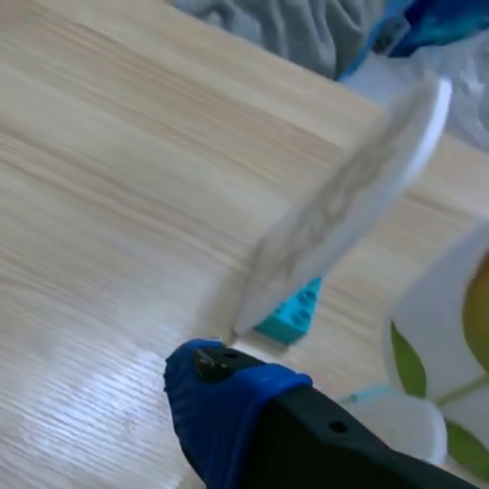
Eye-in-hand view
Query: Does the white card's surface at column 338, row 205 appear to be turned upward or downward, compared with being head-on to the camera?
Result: Upward.
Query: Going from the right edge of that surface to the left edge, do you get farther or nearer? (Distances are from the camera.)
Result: Farther.
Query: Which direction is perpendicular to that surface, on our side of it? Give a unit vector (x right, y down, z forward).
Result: (-0.86, -0.48, -0.21)
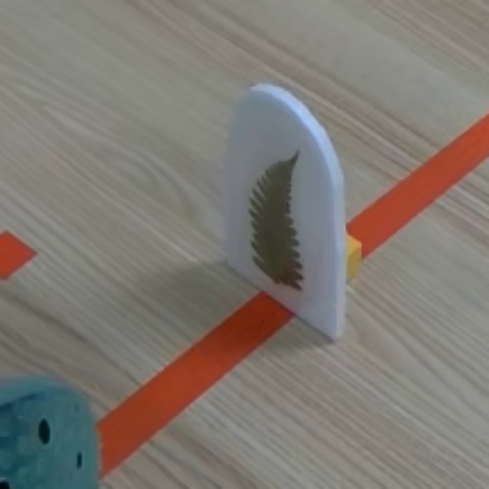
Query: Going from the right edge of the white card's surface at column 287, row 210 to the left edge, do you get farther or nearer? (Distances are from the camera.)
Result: Farther.
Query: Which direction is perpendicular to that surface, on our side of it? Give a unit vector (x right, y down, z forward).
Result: (-0.69, 0.53, -0.49)
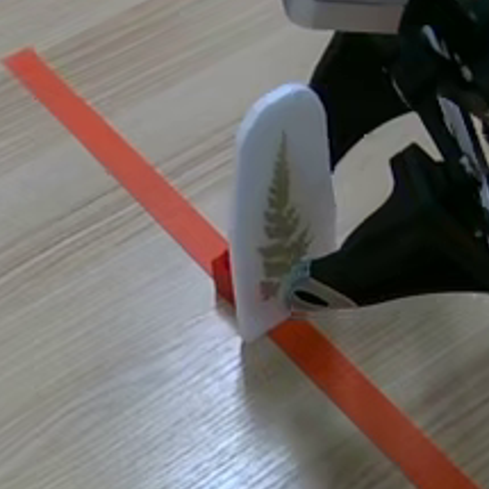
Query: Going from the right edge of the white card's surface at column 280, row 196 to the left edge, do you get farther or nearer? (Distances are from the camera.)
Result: Nearer.
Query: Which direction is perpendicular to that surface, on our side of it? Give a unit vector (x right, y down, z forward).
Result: (0.53, 0.49, -0.69)
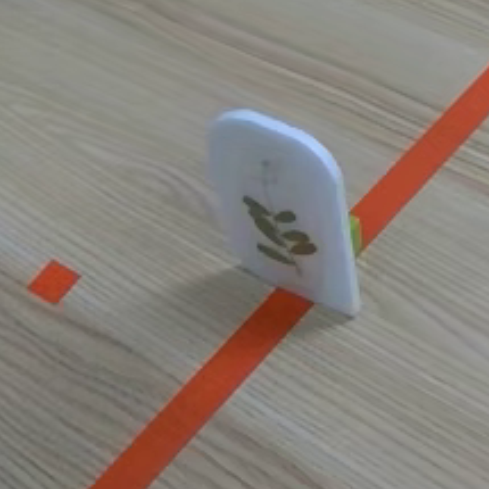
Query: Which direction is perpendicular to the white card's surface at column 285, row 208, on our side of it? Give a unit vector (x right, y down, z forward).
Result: (-0.54, 0.67, -0.51)
